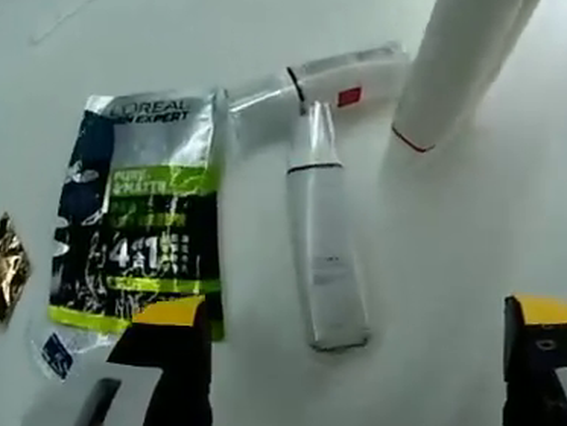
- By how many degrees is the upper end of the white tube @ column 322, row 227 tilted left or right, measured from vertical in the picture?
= 7 degrees left.
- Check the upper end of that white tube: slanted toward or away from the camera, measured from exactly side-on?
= Away.
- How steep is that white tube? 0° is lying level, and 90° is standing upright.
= 0 degrees.
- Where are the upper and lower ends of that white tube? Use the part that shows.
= column 308, row 103 and column 340, row 349
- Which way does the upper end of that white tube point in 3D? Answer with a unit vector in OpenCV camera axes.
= (-0.06, -0.93, 0.36)
